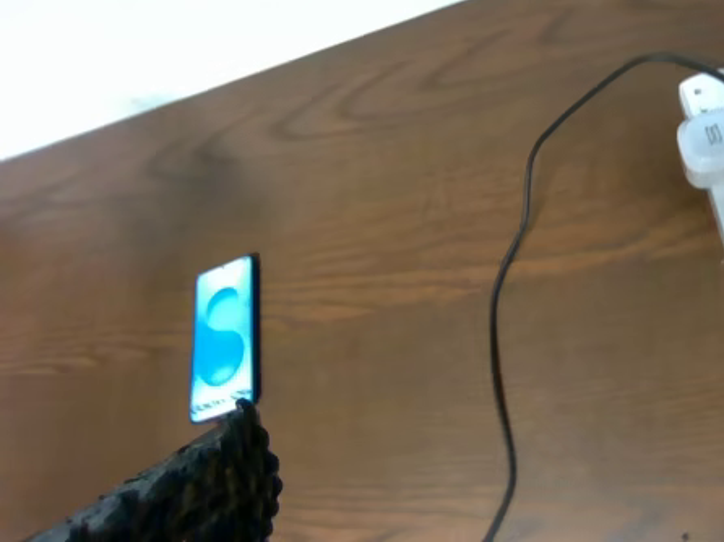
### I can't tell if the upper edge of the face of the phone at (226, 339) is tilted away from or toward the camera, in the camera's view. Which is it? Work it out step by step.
Normal (right, down, forward): [-0.56, -0.32, -0.76]
Result: away from the camera

